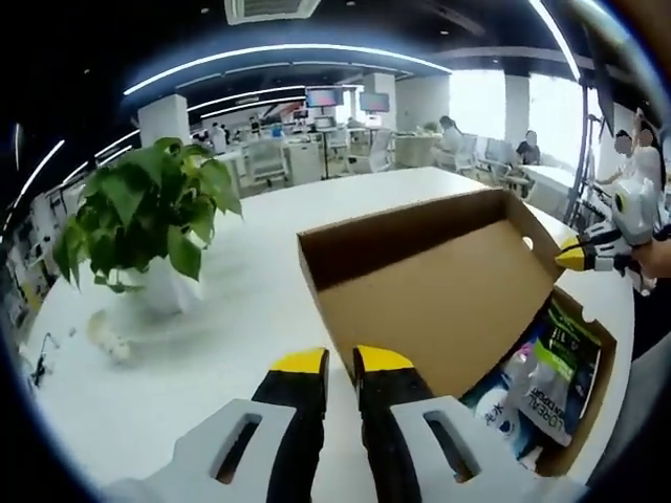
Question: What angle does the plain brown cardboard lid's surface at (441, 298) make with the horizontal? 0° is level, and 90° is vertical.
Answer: 21 deg

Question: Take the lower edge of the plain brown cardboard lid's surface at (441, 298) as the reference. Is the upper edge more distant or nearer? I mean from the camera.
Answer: more distant

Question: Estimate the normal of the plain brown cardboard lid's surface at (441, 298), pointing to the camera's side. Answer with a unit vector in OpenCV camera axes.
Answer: x=0.02, y=-0.59, z=-0.80

